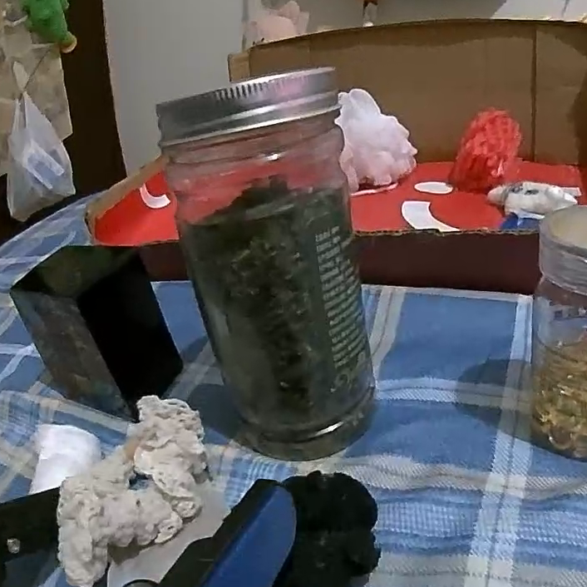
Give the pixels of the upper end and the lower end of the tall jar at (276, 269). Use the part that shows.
(250, 79) and (320, 456)

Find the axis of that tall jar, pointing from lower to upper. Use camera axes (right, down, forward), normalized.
x=-0.18, y=-0.88, z=-0.43

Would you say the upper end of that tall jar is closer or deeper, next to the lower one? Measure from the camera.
Closer.

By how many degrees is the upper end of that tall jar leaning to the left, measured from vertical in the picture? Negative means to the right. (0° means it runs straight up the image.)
11

